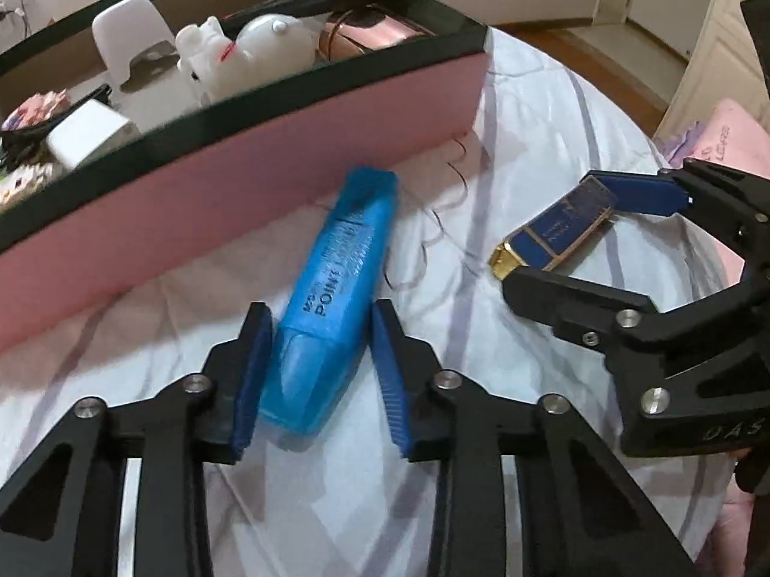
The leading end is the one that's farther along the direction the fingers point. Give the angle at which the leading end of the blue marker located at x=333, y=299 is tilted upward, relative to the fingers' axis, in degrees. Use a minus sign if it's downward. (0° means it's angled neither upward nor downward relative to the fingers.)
40
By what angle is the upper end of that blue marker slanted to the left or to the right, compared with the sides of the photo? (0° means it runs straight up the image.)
19° right
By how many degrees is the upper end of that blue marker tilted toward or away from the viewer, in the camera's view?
26° away
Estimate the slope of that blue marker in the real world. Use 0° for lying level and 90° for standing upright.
0°
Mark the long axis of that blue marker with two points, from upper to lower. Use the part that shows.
x=375, y=167 and x=287, y=429
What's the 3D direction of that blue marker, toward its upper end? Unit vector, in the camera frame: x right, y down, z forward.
(0.22, -0.87, 0.44)
